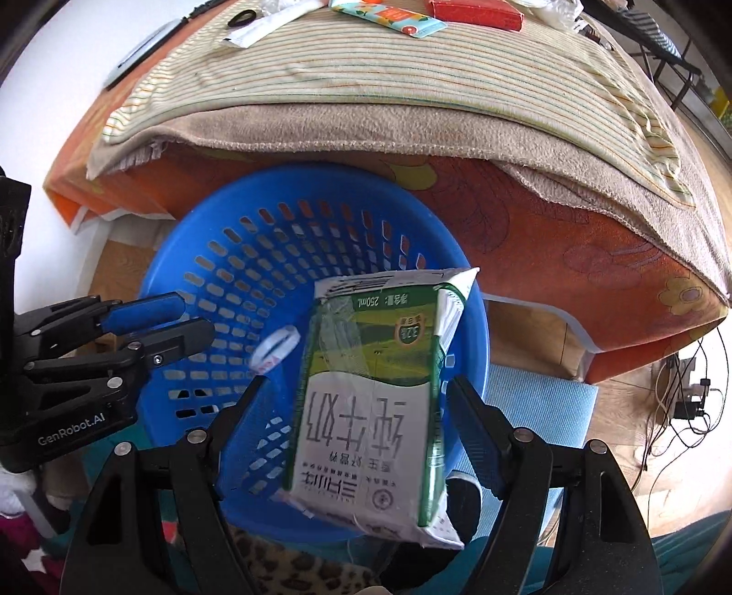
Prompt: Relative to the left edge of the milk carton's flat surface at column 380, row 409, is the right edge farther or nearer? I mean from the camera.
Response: nearer

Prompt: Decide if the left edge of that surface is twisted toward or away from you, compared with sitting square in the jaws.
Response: away

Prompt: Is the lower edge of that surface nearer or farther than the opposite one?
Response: nearer

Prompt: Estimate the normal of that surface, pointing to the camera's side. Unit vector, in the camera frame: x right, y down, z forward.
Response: x=-0.29, y=-0.50, z=-0.82

